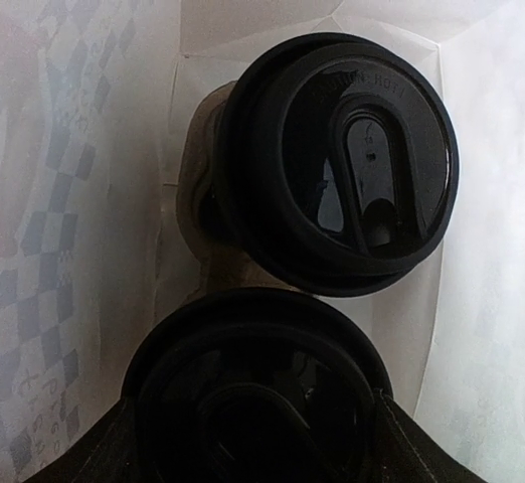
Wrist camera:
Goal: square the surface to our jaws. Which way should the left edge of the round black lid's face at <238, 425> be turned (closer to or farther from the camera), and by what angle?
0 degrees.
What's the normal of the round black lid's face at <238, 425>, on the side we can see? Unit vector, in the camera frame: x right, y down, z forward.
(0.02, -0.09, -1.00)
